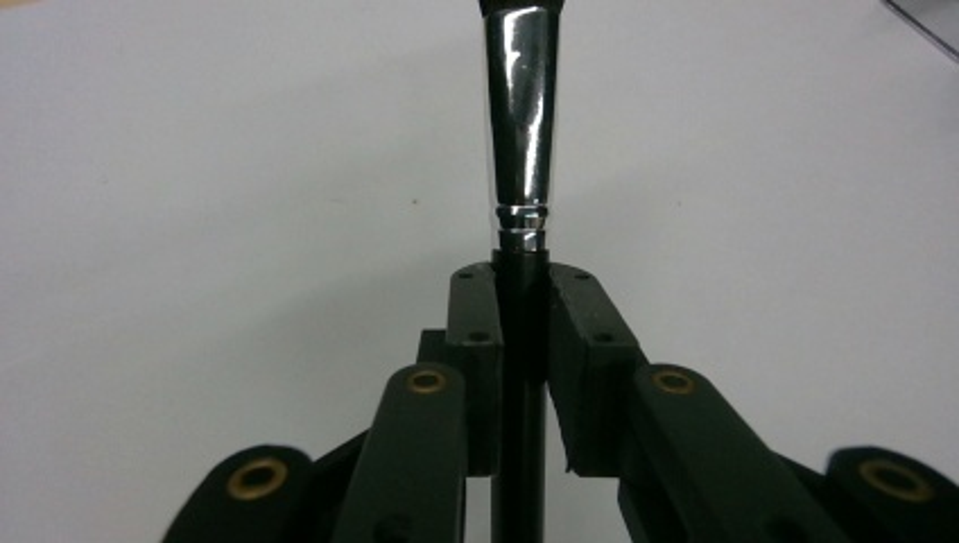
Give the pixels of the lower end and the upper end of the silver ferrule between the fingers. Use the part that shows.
column 518, row 250 and column 522, row 8
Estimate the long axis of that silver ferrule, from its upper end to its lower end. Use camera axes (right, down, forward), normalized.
(-0.01, 0.99, 0.16)
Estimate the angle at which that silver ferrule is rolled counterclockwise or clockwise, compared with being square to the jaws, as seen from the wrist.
0 deg
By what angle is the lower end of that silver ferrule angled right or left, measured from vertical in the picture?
Left by 1 deg
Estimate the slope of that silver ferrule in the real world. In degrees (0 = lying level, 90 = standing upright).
34 deg
